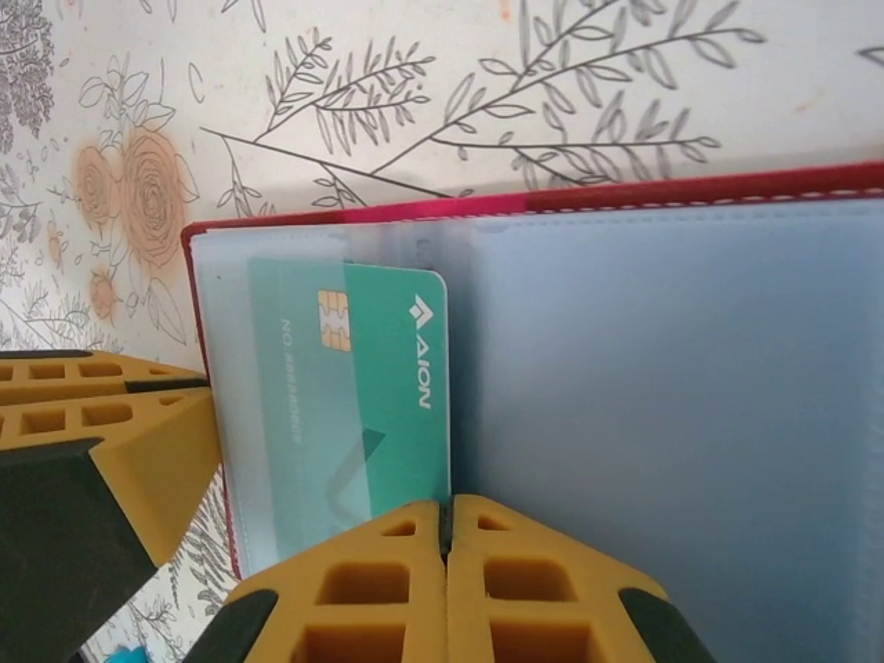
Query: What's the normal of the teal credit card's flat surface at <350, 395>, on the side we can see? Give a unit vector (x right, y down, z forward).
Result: (-0.61, 0.22, -0.76)
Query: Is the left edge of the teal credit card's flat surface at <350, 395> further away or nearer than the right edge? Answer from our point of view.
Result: further away
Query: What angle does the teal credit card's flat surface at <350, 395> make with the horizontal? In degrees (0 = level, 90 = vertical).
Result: 4°
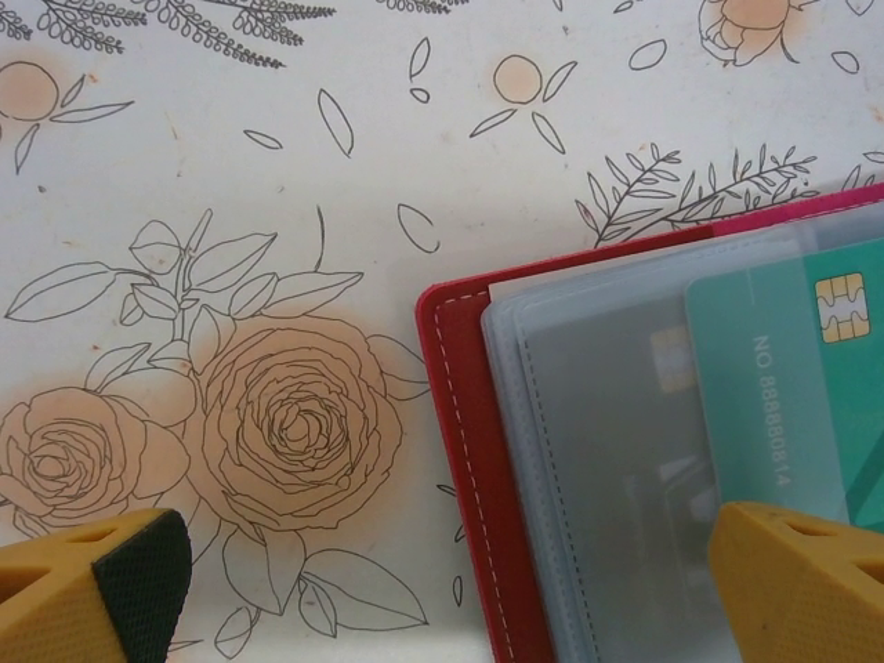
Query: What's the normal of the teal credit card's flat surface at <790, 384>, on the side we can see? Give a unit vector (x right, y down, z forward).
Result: (0.09, 0.02, -1.00)
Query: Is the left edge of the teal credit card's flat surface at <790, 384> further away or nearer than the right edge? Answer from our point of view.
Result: nearer
